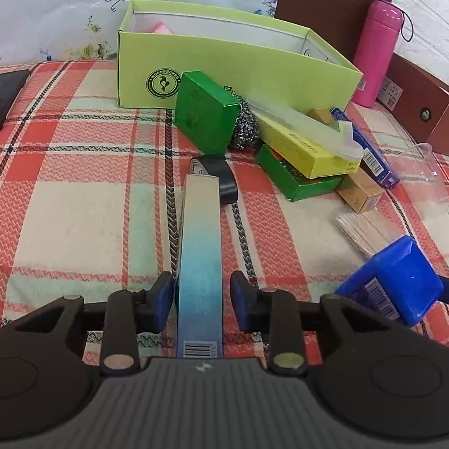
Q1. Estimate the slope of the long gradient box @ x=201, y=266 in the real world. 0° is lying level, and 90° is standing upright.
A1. 2 degrees

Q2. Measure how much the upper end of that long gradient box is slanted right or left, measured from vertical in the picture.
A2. 0 degrees

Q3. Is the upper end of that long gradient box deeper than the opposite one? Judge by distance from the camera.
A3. Yes

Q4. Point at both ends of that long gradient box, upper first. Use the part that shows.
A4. x=200, y=173 and x=201, y=358

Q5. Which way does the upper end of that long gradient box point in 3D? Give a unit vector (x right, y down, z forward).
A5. [-0.06, -0.79, 0.61]

